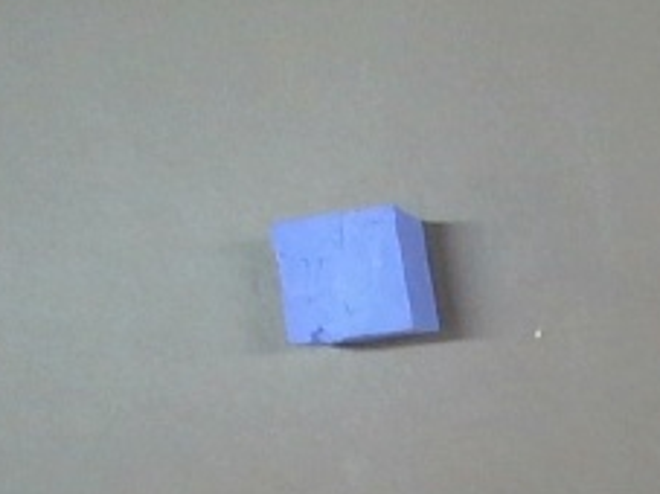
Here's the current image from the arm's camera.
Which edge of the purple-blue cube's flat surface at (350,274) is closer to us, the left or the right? the right edge
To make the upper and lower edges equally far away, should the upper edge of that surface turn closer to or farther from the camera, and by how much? turn it closer to the camera by 3°
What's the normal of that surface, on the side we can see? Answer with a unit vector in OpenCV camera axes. (-0.30, -0.08, -0.95)
